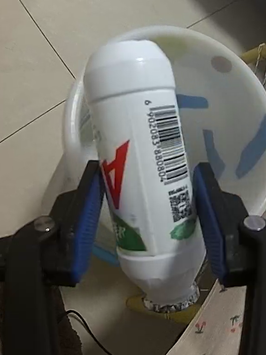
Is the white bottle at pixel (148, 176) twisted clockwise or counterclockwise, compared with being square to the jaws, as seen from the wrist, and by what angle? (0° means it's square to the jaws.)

Counterclockwise by 11°.

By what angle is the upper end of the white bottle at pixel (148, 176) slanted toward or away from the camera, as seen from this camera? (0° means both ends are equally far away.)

Toward by 11°.

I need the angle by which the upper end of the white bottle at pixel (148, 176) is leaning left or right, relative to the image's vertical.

Left by 10°.

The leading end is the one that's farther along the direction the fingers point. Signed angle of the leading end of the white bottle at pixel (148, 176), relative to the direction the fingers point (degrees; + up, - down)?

68

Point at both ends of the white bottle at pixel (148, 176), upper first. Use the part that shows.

(125, 40) and (173, 310)

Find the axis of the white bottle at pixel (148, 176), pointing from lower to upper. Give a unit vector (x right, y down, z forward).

[-0.17, -0.97, -0.15]

